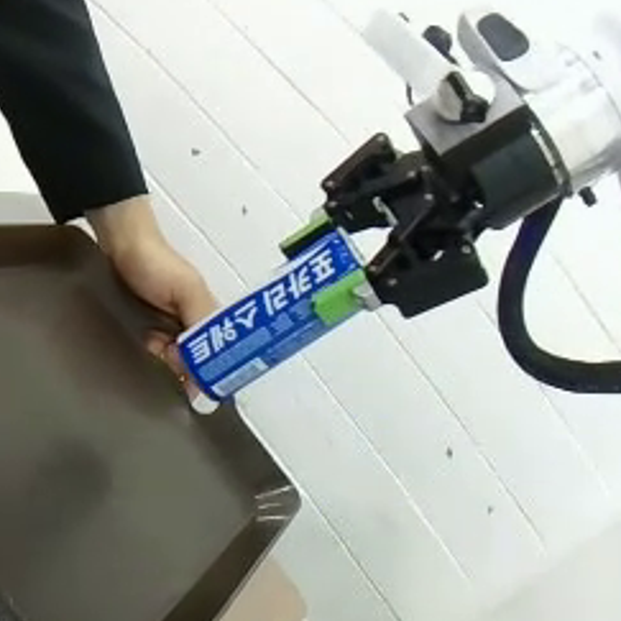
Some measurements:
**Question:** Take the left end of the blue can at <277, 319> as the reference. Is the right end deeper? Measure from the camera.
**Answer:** No.

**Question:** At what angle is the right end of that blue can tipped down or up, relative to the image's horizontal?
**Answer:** 34 degrees up.

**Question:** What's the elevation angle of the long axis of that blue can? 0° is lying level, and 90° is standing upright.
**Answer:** 85 degrees.

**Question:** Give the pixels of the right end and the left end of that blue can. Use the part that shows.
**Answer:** <362, 262> and <192, 377>

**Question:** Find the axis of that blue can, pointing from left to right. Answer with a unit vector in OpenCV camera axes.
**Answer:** [0.81, -0.54, -0.22]

